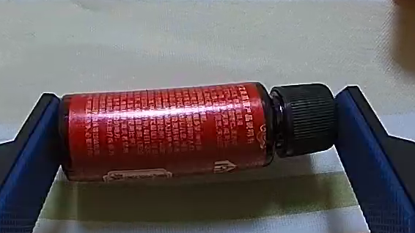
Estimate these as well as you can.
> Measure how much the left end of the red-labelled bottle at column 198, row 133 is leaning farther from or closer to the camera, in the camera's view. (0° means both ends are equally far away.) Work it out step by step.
Ends: left column 59, row 140; right column 336, row 116
Axis, right to left (right, down, forward): (-0.99, 0.09, -0.10)
Result: closer to the camera by 5°
